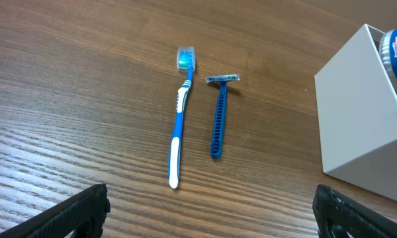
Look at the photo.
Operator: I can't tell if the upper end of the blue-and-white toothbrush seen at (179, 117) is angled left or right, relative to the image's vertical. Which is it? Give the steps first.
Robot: Ends: upper (190, 46); lower (169, 188)
Result: Right
